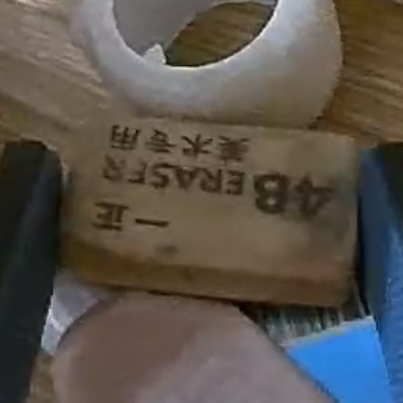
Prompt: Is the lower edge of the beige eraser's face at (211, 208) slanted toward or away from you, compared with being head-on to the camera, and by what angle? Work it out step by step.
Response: Normal (right, down, forward): [0.02, -0.36, -0.93]
Result: Toward me by 20°.

